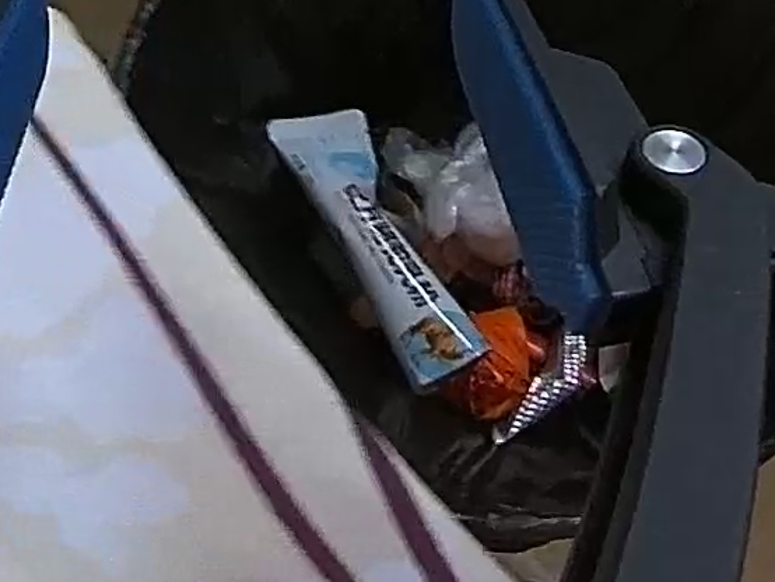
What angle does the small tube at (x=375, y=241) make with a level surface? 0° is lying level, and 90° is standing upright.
6°.
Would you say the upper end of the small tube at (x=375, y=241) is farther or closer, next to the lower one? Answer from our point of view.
Farther.
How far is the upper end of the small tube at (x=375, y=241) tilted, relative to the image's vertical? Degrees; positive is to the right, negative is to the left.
-28
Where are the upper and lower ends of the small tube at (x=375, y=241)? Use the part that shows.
(x=302, y=104) and (x=449, y=376)
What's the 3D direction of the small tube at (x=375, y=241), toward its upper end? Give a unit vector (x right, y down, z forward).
(-0.43, -0.84, 0.33)
